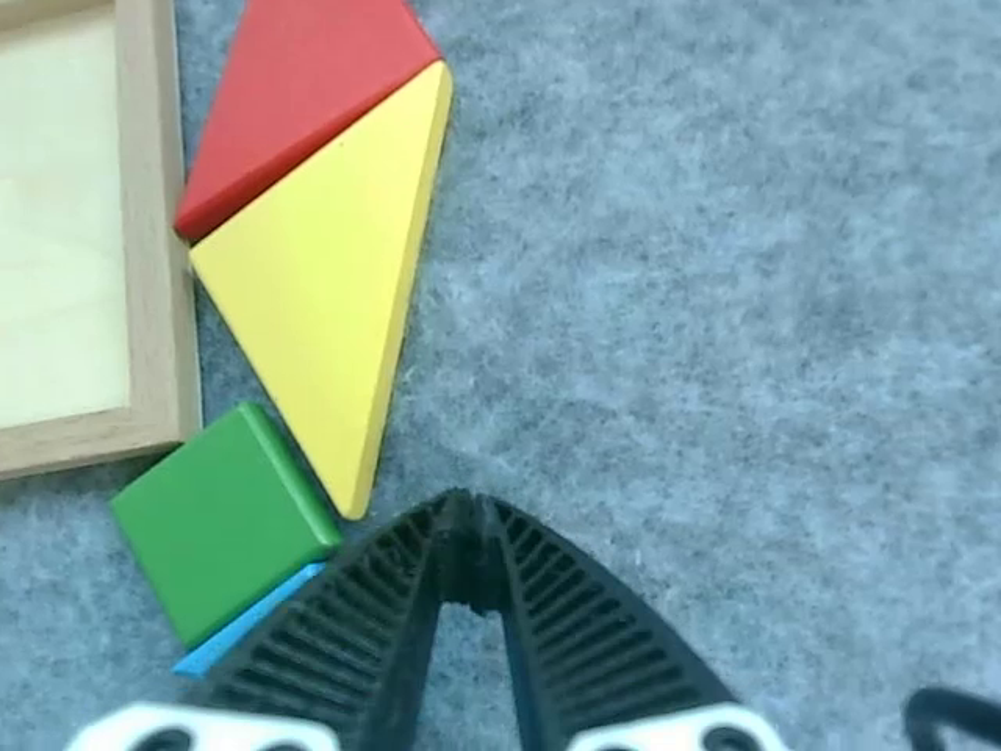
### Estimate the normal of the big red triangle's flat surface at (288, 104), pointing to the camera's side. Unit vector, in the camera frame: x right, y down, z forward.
(-0.18, -0.18, -0.97)

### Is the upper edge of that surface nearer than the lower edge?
No.

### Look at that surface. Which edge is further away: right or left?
The left edge.

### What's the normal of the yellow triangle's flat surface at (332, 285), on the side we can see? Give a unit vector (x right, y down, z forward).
(-0.21, -0.18, -0.96)

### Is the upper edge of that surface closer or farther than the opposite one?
Farther.

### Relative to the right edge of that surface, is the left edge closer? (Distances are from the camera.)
No.

